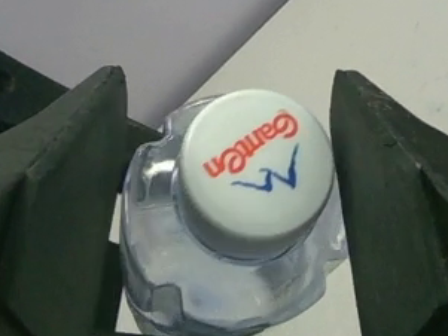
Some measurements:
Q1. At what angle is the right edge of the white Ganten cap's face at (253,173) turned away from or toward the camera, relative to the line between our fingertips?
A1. 5 deg away

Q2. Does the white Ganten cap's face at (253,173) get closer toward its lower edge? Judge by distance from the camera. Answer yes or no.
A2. yes

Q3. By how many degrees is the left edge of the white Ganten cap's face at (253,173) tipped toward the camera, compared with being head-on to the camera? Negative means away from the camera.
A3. 6

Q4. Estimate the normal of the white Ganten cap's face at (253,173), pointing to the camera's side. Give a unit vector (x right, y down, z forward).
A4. x=0.06, y=-0.20, z=-0.98

